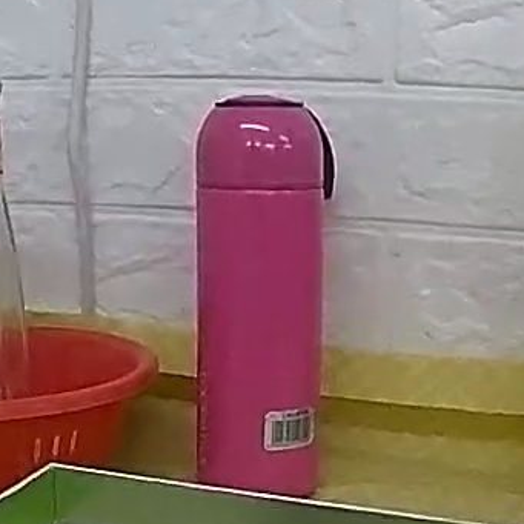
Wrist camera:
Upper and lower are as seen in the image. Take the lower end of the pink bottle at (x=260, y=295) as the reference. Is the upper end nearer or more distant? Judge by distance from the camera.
nearer
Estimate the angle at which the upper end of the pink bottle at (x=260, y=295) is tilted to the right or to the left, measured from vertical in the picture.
1° right
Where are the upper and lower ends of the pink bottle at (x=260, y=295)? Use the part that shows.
(x=260, y=97) and (x=256, y=494)
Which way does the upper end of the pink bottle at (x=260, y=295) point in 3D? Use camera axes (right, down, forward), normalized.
(0.01, -0.99, -0.11)
